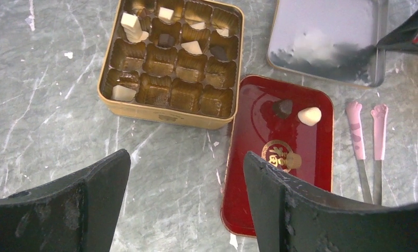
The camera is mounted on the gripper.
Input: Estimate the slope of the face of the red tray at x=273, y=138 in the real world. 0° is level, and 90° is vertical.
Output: 1°
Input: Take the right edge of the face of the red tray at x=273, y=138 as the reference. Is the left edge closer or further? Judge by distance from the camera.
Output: closer
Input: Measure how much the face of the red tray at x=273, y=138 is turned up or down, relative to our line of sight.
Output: up by 12°
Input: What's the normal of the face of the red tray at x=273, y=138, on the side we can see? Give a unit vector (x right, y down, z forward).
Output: x=0.22, y=-0.23, z=-0.95
